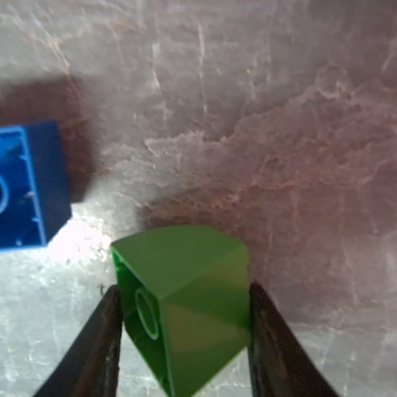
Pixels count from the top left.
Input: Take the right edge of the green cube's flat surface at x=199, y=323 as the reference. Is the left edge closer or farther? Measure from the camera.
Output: Closer
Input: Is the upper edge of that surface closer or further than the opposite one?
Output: Closer
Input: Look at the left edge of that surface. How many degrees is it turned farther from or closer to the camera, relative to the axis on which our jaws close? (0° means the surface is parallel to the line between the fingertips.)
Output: Closer by 36°
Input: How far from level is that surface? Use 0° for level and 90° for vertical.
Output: 37°
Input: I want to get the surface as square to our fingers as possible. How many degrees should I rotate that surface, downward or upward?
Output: Turn it down by 20°
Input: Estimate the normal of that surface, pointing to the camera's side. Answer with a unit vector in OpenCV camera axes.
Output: [0.65, 0.23, -0.73]
